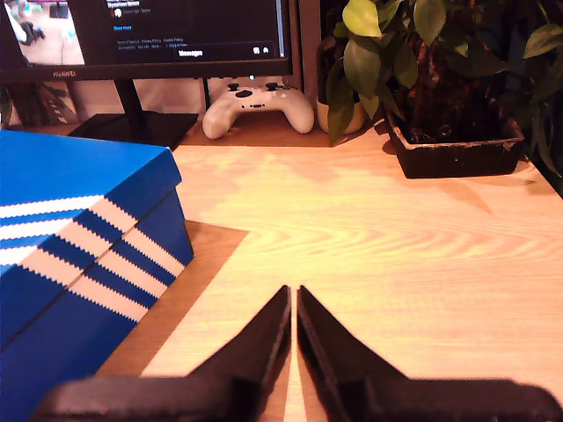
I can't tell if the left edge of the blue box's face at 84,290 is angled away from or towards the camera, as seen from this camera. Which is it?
towards

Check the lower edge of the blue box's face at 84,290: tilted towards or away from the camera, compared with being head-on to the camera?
away

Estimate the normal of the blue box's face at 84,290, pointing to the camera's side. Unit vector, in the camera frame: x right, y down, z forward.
x=0.93, y=0.18, z=-0.32

